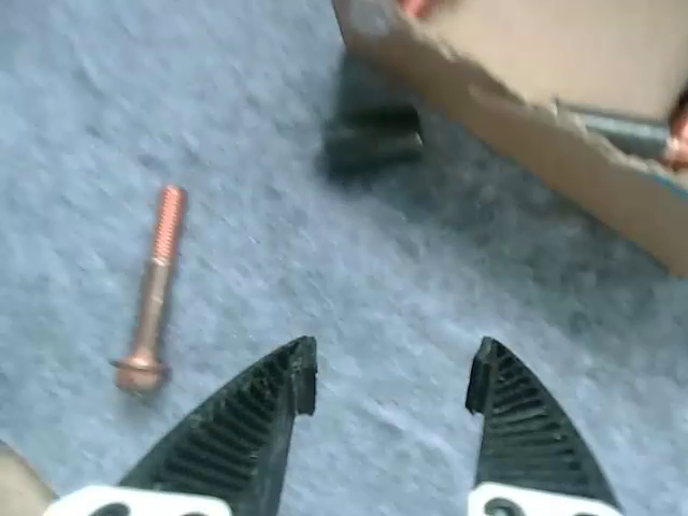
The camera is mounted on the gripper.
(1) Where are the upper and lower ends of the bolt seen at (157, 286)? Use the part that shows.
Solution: (175, 185) and (138, 393)
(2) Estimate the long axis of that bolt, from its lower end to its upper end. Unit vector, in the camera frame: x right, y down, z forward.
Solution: [0.15, -0.99, 0.08]
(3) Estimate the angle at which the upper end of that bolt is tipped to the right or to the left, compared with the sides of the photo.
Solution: right by 10 degrees
